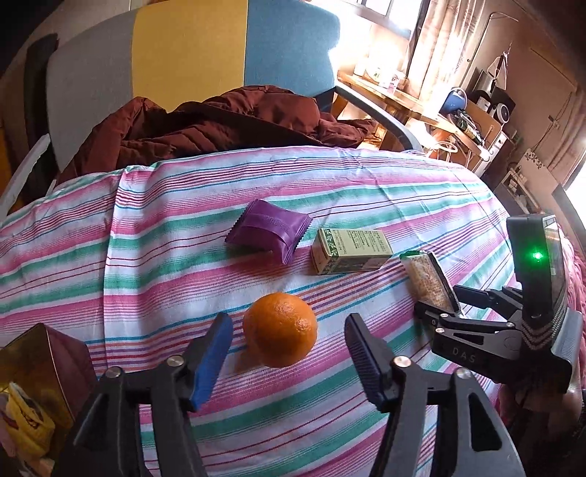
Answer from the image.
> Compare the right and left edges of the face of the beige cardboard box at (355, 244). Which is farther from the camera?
The right edge.
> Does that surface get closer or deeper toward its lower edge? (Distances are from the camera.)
Closer.
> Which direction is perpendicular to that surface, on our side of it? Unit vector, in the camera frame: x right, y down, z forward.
x=0.22, y=-0.60, z=-0.77
